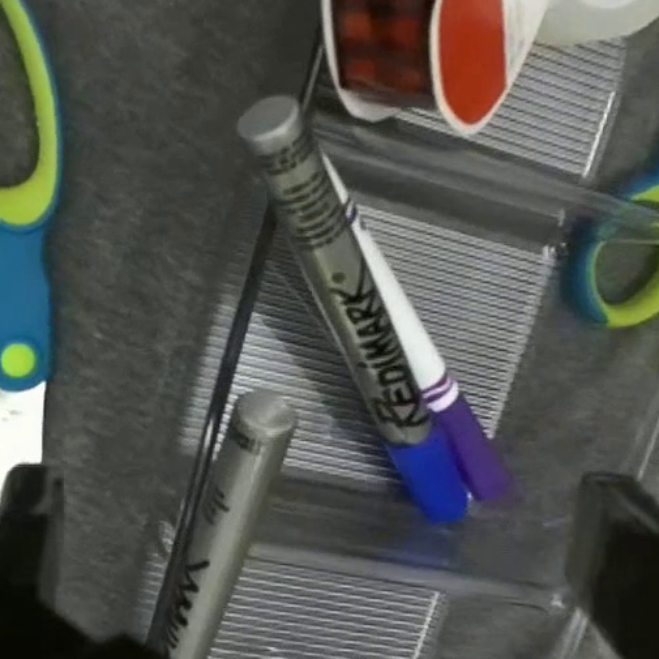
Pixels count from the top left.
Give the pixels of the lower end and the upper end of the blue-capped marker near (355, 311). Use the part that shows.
(448, 522) and (262, 99)
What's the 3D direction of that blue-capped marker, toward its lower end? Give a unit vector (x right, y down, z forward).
(0.30, 0.64, 0.71)
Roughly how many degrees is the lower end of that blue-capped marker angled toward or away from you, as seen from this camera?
away by 48°
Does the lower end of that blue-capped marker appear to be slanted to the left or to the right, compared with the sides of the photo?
right
